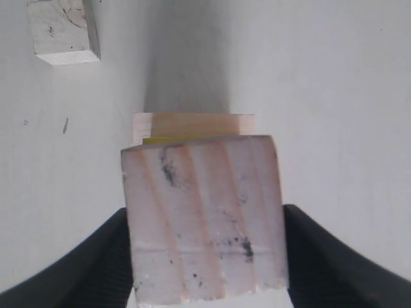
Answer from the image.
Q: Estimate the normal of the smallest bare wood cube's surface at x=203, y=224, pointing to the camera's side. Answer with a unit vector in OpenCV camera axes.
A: [0.10, 0.04, -0.99]
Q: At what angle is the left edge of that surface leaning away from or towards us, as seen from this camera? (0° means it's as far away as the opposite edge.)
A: 6° towards us
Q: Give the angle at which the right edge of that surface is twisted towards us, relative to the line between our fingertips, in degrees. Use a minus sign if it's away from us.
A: -5
